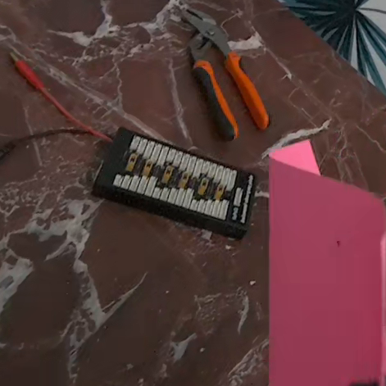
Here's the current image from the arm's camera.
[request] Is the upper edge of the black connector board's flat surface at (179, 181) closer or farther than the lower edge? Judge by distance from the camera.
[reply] Farther
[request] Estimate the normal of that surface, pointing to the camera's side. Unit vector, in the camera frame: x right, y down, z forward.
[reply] x=0.27, y=-0.55, z=-0.79
